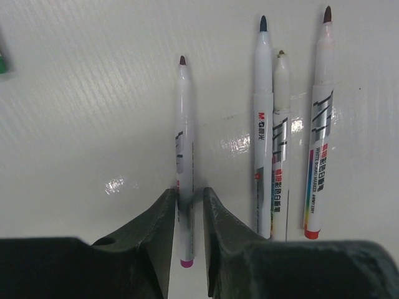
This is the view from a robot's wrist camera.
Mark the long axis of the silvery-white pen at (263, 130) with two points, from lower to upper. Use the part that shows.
(263, 238) and (263, 15)
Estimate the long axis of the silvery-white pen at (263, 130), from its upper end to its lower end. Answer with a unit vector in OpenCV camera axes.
[0.09, 0.94, 0.32]
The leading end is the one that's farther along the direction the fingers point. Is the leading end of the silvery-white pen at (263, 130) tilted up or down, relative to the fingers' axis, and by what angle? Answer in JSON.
{"direction": "up", "degrees": 62}
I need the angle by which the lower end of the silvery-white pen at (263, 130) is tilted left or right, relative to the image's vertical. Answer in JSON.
{"direction": "none", "degrees": 0}
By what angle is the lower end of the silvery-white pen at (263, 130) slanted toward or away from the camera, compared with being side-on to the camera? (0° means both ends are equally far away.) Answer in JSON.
{"direction": "away", "degrees": 18}
